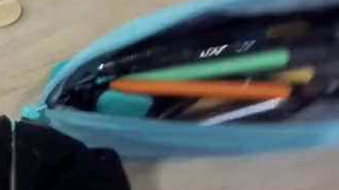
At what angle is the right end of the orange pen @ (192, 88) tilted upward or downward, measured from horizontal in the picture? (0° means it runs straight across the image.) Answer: Down by 2 deg
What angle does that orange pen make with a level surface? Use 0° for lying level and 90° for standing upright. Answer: 7 deg
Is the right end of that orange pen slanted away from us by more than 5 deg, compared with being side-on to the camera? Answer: Yes
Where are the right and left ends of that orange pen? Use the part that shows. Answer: (291, 92) and (109, 85)
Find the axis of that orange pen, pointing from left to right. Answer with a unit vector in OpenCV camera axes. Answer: (0.96, 0.05, 0.28)
